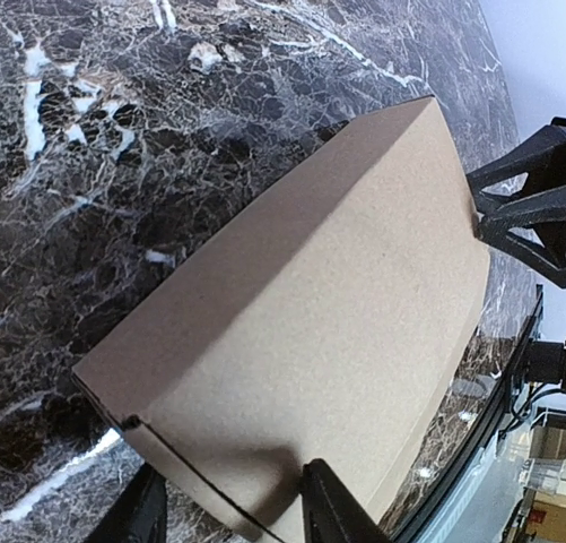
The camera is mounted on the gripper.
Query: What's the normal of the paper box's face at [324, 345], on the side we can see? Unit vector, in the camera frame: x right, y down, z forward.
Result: x=0.65, y=-0.07, z=-0.75
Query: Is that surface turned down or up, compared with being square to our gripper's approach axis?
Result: Up
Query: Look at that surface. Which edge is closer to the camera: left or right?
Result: Left
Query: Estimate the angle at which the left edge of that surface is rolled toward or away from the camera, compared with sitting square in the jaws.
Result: 34° toward
